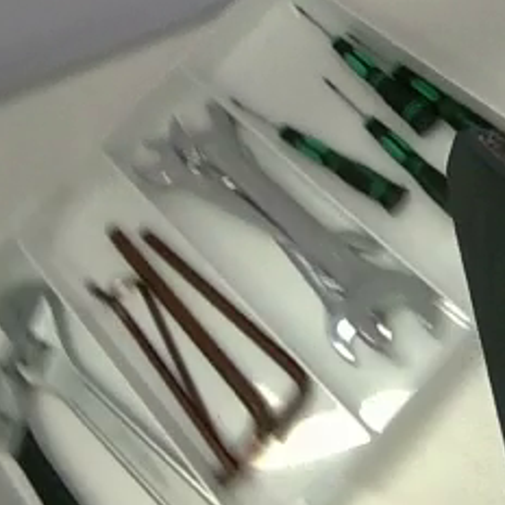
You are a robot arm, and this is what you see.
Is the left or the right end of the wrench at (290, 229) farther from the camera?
left
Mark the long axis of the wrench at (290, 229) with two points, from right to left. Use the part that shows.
(420, 350) and (168, 115)
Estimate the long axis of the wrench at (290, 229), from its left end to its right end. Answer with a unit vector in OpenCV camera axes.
x=0.64, y=0.62, z=-0.46
